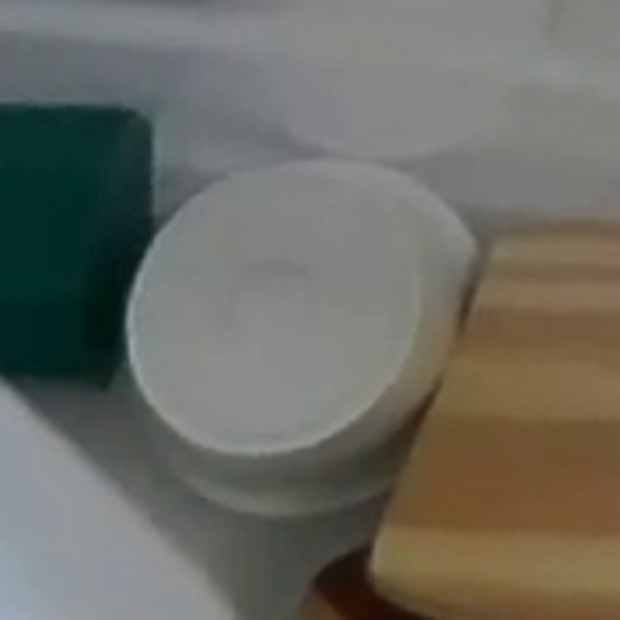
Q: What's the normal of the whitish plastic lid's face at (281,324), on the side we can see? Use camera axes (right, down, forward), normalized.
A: [-0.13, -0.31, -0.94]
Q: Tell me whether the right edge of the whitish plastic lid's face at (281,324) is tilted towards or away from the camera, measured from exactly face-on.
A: Towards the camera
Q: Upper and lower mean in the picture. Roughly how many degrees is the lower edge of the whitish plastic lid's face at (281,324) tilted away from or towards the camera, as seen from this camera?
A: Towards the camera by 18°
